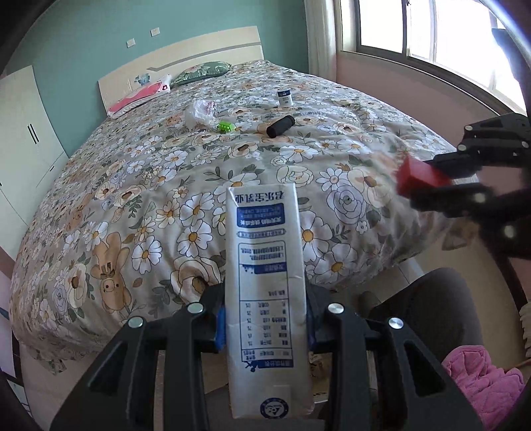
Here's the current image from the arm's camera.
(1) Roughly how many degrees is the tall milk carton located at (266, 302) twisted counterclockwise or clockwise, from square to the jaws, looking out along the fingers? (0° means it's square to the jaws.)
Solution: 1 degree counterclockwise
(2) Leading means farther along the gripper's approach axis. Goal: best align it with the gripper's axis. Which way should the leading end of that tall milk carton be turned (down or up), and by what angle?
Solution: Turn it 48 degrees down
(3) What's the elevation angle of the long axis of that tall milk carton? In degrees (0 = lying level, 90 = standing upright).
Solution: 13 degrees
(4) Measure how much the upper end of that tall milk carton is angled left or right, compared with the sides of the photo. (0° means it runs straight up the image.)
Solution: 0 degrees
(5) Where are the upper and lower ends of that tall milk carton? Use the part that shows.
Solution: (265, 182) and (267, 419)
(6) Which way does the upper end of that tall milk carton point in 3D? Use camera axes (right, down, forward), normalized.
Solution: [0.00, -0.88, 0.47]
